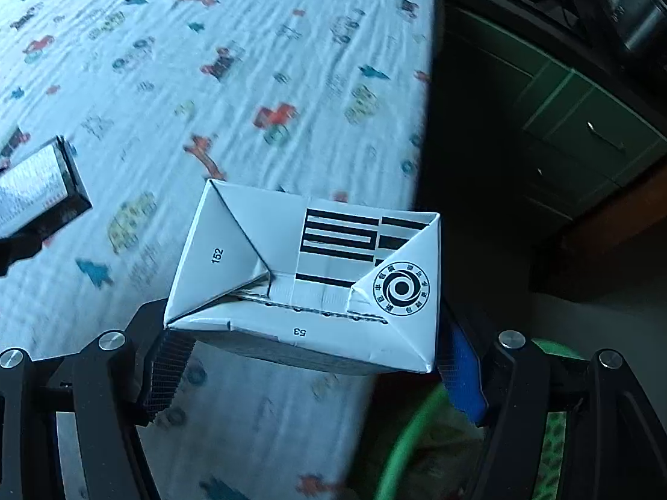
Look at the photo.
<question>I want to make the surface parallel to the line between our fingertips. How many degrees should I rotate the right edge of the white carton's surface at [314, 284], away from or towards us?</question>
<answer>Turn it towards us by 1 degree</answer>
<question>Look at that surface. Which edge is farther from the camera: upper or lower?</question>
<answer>The upper edge</answer>
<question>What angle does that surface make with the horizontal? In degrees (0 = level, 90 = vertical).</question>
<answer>8 degrees</answer>
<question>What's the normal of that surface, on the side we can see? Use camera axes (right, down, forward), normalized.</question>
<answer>(0.09, -0.35, -0.93)</answer>
